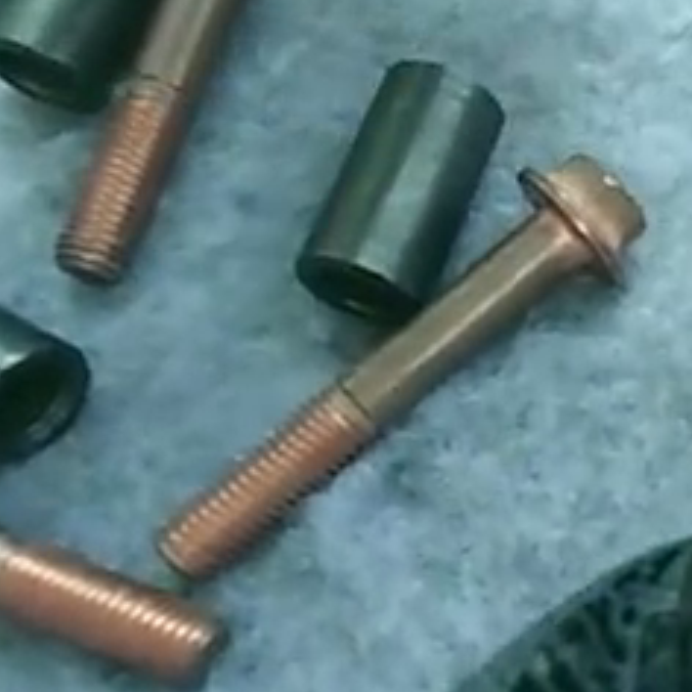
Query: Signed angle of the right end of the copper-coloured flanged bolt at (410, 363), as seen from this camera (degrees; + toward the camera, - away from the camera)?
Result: 0
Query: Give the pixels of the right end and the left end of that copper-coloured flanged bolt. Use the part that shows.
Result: (618, 182) and (175, 567)
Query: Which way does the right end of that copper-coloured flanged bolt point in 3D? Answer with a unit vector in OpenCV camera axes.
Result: (0.74, -0.68, -0.03)
